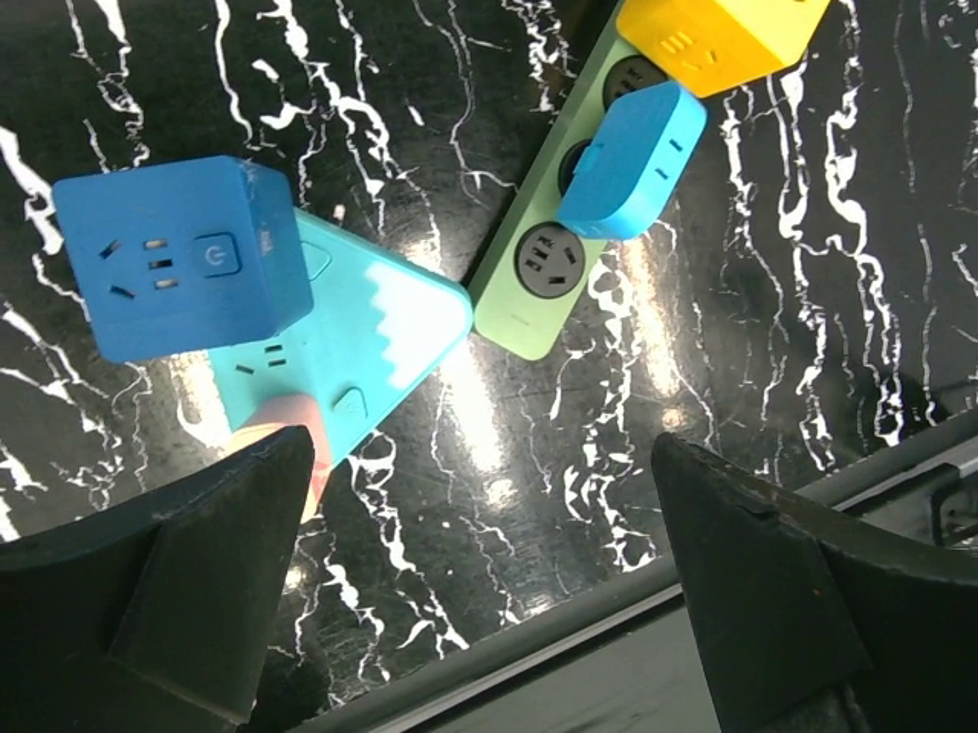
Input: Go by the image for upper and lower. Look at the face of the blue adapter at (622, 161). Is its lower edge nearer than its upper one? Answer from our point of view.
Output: yes
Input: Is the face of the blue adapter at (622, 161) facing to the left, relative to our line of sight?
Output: yes
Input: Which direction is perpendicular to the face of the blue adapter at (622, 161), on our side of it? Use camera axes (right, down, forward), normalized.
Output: x=-0.80, y=-0.40, z=-0.45
